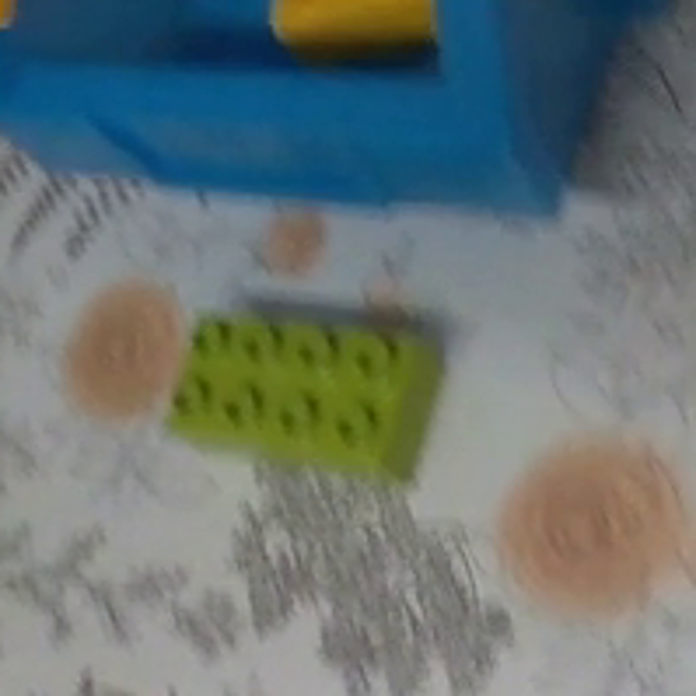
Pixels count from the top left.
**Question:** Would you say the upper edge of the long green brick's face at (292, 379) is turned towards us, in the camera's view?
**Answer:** No

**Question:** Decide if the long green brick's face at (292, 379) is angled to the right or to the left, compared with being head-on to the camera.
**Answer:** To the left

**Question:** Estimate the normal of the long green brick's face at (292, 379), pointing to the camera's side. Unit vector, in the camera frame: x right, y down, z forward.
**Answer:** (-0.42, -0.38, -0.82)

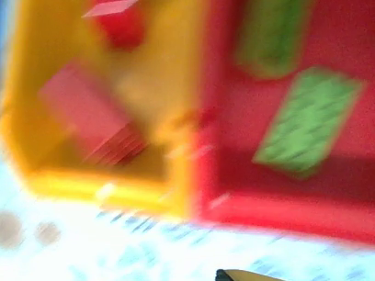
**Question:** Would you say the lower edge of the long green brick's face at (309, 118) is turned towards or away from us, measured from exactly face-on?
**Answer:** Towards us

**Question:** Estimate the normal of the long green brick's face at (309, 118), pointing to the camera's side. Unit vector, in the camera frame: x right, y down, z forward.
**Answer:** (-0.12, -0.17, -0.98)

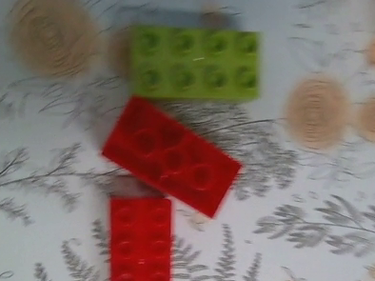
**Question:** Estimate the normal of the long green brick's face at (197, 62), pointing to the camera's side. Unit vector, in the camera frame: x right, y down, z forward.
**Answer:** (0.23, -0.08, -0.97)

